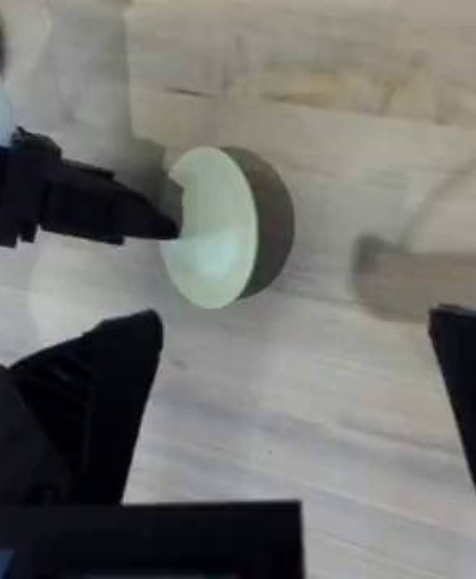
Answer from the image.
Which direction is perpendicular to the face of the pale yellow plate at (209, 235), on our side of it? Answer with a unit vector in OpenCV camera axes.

[-0.69, 0.10, -0.71]

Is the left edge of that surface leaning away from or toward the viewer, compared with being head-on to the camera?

Away.

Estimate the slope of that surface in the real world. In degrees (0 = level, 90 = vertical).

21°.

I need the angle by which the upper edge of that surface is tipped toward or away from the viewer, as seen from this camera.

Toward by 3°.

